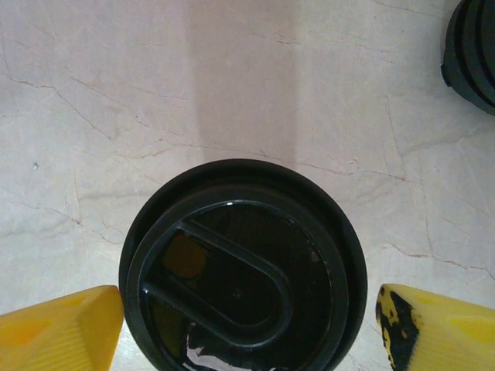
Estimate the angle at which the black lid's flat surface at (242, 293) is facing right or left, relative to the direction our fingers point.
Left by 5 degrees

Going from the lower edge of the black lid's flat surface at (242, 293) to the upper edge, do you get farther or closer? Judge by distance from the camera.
Closer

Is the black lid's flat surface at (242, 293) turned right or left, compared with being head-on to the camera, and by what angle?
Left by 7 degrees

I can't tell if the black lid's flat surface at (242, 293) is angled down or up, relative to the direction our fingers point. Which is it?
Up

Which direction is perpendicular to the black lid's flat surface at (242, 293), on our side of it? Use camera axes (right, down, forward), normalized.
x=-0.09, y=0.15, z=-0.99

